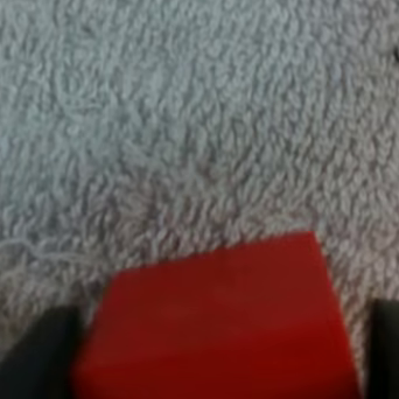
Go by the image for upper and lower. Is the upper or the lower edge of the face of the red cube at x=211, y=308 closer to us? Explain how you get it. Normal (right, down, forward): [-0.19, -0.96, -0.20]
Result: the lower edge
